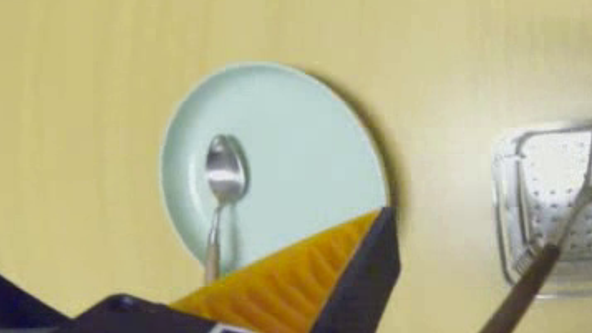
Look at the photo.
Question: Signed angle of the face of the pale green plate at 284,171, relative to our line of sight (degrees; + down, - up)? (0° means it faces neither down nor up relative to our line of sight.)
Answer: 3

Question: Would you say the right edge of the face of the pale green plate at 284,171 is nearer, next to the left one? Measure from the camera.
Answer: Yes

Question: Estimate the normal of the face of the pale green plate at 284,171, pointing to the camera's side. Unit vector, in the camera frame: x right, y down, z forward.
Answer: x=-0.50, y=0.04, z=-0.87

